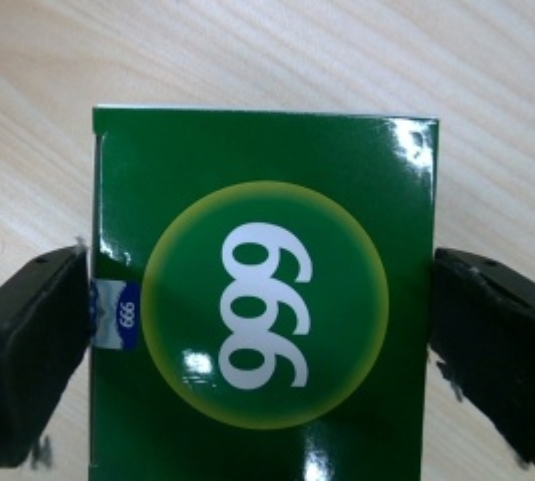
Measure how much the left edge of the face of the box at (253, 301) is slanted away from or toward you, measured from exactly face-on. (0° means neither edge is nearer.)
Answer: Toward me by 4 degrees
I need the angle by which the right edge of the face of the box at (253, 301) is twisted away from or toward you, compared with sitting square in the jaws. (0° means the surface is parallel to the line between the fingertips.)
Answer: Toward me by 2 degrees
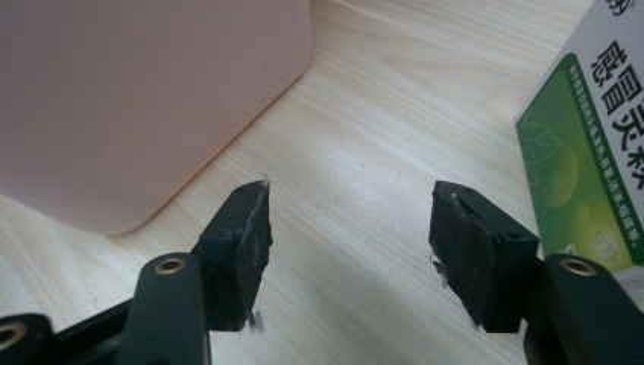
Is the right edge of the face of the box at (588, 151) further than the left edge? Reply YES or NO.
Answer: NO
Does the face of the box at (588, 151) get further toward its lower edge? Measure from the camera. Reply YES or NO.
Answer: NO
